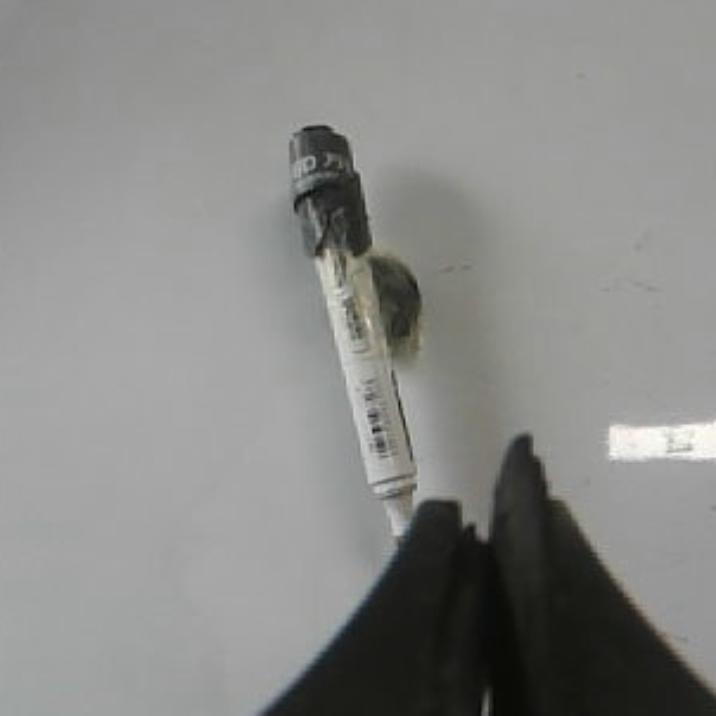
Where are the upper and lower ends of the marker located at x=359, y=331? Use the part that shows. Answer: x=309, y=126 and x=409, y=534
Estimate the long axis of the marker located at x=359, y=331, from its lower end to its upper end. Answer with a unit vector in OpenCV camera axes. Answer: [-0.24, -0.97, 0.01]
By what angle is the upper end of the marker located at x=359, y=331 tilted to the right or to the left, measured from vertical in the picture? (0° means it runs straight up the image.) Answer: Left by 14 degrees.
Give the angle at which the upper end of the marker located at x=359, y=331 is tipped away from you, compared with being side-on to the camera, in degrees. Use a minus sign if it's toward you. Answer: 2
